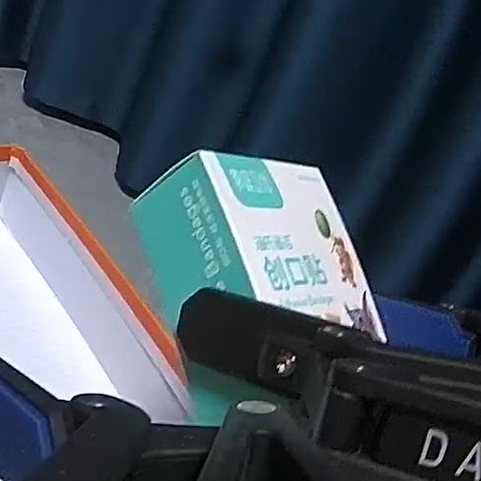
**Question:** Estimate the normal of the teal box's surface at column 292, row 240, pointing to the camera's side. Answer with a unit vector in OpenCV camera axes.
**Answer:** [0.71, -0.48, -0.51]

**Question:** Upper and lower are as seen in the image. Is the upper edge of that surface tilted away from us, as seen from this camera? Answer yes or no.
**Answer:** Yes

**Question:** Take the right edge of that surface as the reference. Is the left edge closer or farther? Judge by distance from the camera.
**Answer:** Closer

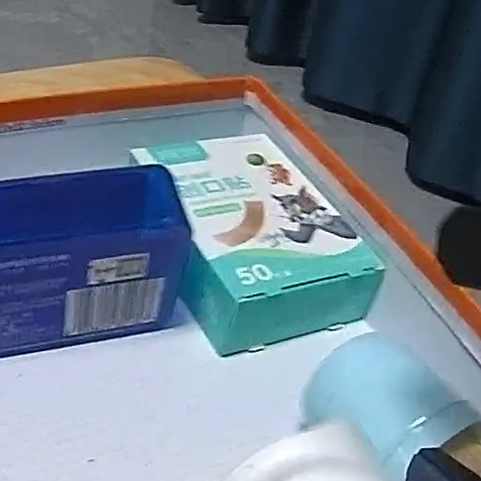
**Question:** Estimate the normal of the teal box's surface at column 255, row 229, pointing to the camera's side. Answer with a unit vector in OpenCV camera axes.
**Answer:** [0.20, -0.76, -0.61]

